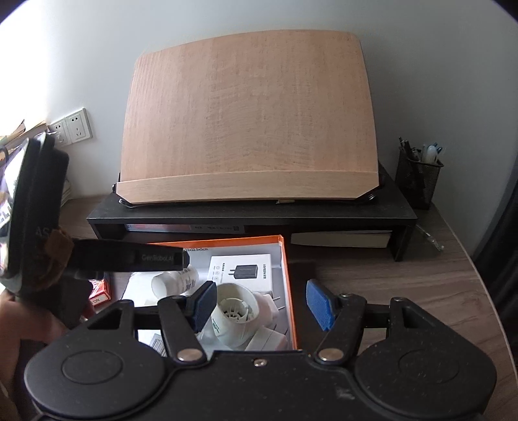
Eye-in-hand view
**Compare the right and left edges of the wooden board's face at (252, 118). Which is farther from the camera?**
The left edge.

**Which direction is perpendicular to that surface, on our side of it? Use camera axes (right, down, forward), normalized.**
x=-0.15, y=0.01, z=-0.99

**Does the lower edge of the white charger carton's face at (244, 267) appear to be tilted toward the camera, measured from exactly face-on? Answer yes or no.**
Yes.

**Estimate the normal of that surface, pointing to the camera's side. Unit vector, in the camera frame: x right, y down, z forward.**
x=-0.06, y=-0.81, z=-0.58

